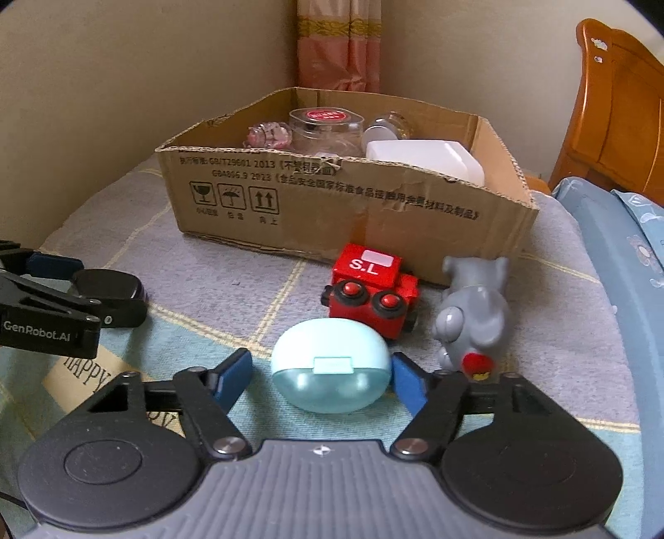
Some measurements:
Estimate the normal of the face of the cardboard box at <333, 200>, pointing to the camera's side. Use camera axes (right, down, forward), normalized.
[-0.27, 0.65, -0.71]
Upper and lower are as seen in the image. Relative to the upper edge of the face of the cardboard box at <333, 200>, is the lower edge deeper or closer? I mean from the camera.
Deeper
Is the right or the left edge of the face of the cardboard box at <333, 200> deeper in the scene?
The left edge
